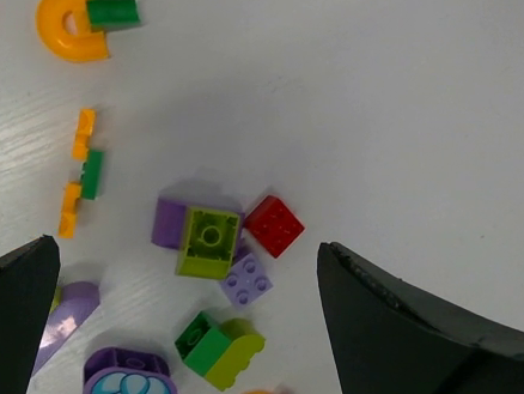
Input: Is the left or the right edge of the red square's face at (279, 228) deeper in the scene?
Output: Right
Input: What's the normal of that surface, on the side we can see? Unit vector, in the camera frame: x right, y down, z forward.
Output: x=0.38, y=0.04, z=-0.93
